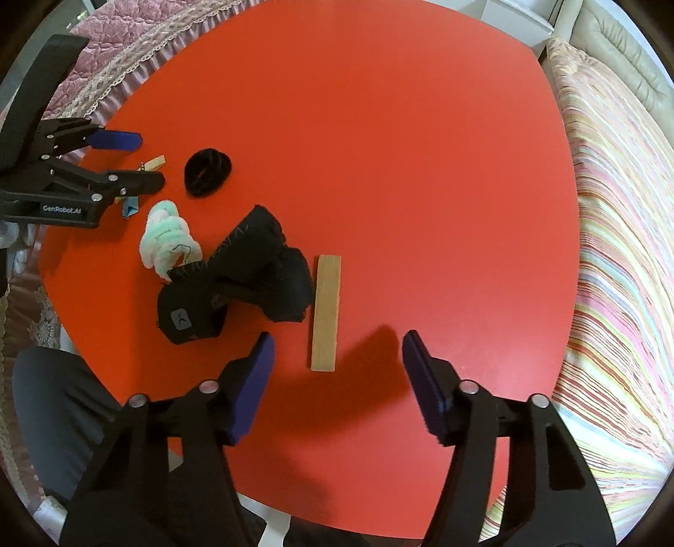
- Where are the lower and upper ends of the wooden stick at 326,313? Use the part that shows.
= 323,371 and 329,255
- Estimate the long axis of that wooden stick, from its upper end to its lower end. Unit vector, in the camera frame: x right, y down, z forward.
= [-0.05, 0.96, -0.27]
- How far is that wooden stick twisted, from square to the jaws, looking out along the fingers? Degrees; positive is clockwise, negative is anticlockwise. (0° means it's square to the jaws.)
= 3
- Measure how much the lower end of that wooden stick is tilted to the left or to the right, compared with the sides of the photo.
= Left by 3 deg.
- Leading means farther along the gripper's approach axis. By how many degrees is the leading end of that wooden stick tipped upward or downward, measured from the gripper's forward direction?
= Up by 60 deg.
